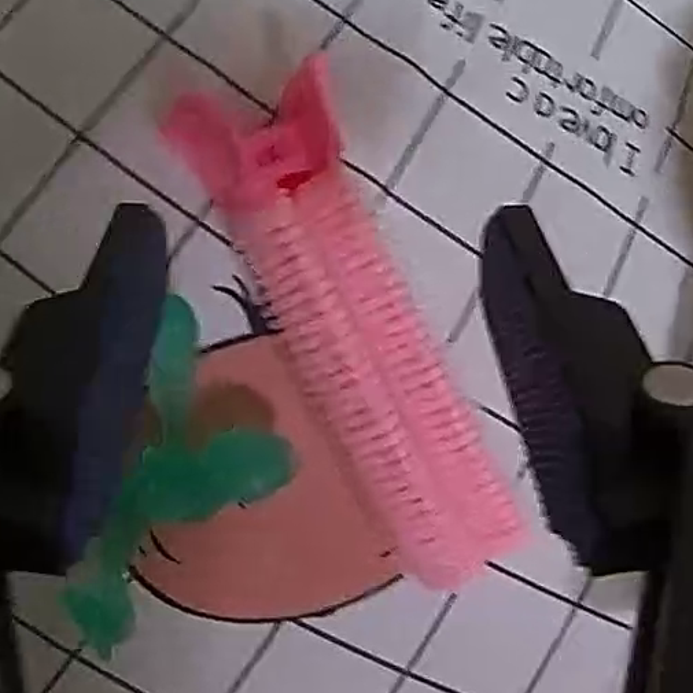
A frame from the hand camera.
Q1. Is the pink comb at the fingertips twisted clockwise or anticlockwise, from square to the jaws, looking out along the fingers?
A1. anticlockwise

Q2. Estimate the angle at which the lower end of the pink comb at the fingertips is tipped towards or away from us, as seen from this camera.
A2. towards by 3°

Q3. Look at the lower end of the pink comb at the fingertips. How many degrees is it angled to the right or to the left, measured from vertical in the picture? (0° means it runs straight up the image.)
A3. right by 27°

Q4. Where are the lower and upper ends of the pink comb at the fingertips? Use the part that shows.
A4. [480, 573] and [227, 76]

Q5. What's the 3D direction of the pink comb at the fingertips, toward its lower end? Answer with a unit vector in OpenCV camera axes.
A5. x=0.44, y=0.90, z=-0.03

